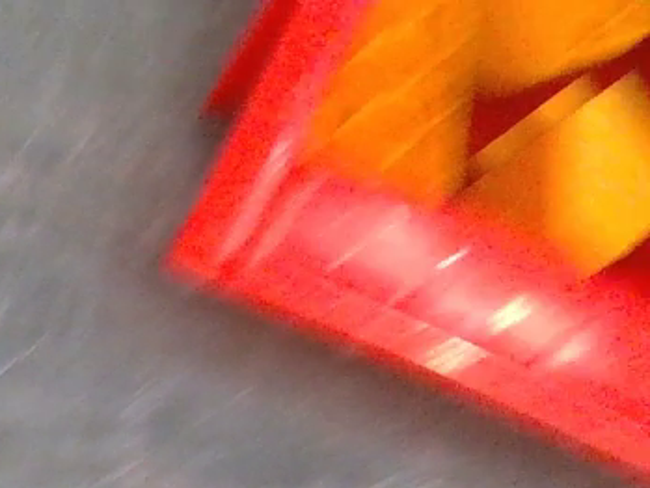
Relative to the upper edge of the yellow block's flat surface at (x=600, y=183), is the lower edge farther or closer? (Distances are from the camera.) closer
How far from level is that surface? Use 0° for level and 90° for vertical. 4 degrees
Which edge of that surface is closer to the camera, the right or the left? the left edge
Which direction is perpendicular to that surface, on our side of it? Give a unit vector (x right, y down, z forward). (0.47, -0.33, -0.82)
